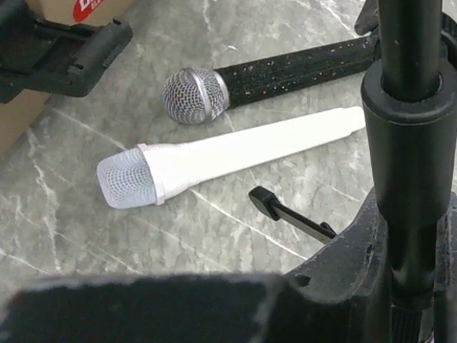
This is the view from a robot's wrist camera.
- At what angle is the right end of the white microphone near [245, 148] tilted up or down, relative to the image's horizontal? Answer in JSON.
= {"direction": "up", "degrees": 16}
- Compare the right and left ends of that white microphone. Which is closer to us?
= left
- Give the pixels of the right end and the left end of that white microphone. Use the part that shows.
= [363, 115] and [101, 189]
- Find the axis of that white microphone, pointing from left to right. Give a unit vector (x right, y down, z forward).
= x=0.89, y=-0.29, z=0.36
